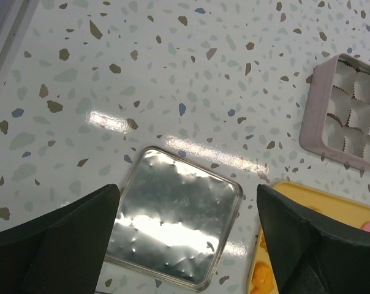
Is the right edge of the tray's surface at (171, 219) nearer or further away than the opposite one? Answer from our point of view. Further away
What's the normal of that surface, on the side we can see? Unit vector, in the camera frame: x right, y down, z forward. [0.19, -0.09, -0.98]
